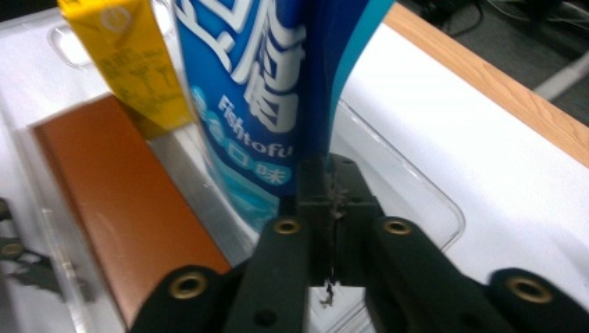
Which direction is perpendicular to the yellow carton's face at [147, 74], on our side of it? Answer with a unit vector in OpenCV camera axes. x=0.57, y=0.72, z=-0.40
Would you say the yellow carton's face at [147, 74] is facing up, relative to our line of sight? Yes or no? No.
